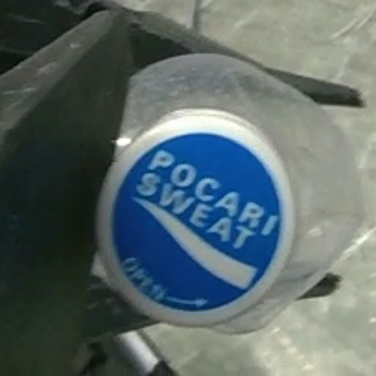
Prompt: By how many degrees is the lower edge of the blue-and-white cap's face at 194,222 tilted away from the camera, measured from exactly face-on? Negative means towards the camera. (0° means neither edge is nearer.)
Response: 9

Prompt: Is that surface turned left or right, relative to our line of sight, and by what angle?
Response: 1° left

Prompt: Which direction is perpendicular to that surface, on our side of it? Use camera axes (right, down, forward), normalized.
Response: (-0.02, 0.12, -0.99)

